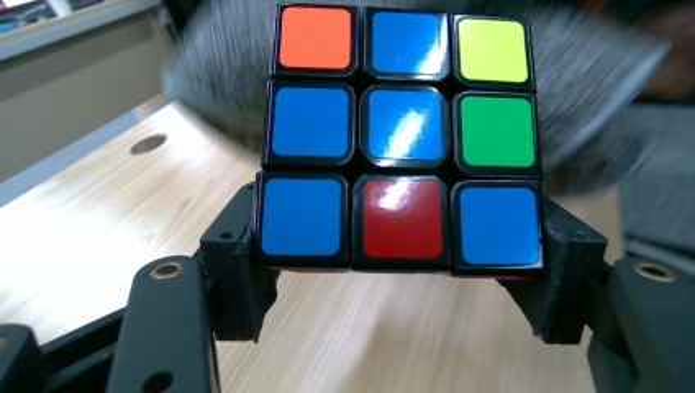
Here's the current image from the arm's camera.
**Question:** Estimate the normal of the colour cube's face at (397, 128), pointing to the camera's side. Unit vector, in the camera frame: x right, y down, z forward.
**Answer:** x=0.00, y=-0.15, z=-0.99

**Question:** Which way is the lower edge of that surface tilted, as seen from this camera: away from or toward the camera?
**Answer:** toward the camera

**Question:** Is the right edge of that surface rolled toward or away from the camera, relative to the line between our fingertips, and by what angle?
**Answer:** 0°

